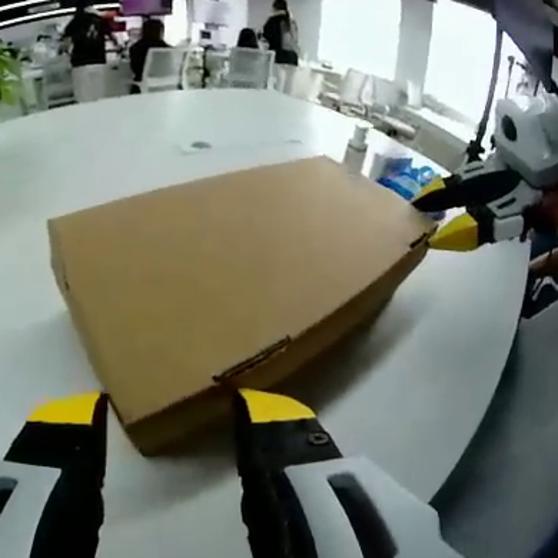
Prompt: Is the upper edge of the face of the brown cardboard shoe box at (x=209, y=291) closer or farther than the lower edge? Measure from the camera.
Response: farther

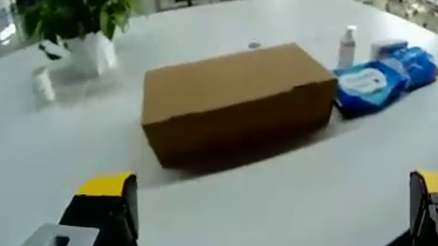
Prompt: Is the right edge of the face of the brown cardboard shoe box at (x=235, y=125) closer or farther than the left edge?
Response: farther

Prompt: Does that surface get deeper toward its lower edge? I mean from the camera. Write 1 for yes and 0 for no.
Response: 1

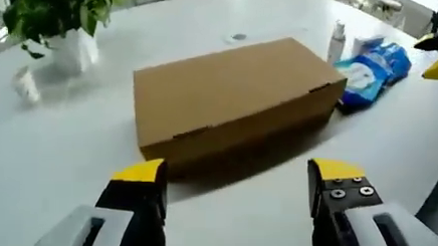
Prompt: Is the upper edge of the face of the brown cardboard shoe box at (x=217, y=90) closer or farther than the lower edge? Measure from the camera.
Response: farther

